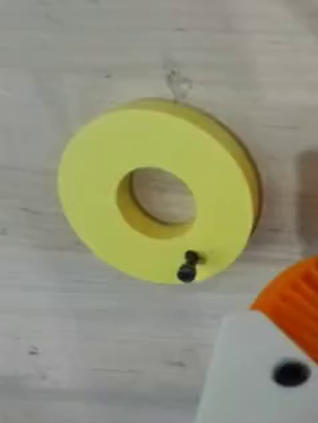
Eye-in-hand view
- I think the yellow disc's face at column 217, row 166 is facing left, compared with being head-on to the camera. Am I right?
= Yes.
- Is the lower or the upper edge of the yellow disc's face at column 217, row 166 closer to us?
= Upper.
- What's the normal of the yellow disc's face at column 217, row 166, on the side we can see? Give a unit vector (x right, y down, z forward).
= x=-0.34, y=0.45, z=-0.83
